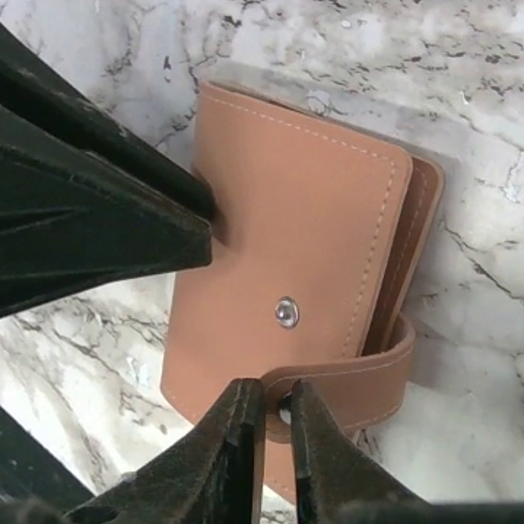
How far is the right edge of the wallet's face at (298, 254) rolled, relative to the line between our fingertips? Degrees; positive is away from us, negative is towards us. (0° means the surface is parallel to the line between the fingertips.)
-39
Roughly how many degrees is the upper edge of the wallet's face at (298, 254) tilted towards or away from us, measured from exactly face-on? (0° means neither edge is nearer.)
9° towards us
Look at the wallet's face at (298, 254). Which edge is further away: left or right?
the left edge
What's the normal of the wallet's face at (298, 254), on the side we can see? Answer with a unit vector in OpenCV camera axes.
[-0.67, 0.14, -0.73]
